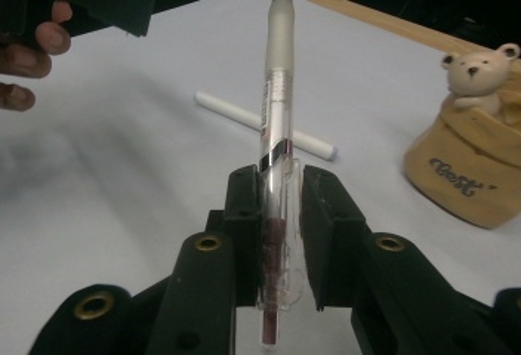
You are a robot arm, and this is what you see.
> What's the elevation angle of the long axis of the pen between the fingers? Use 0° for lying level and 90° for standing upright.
23 deg
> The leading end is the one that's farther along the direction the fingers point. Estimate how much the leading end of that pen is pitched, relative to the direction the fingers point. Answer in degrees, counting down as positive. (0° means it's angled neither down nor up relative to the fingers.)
-54
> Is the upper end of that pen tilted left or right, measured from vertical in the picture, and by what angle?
1 deg right
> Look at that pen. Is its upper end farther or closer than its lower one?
Farther
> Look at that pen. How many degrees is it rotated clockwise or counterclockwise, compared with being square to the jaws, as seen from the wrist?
3 deg clockwise
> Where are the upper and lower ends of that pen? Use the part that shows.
279,0 and 271,351
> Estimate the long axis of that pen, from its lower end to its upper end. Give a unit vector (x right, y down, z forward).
(0.04, -0.95, 0.32)
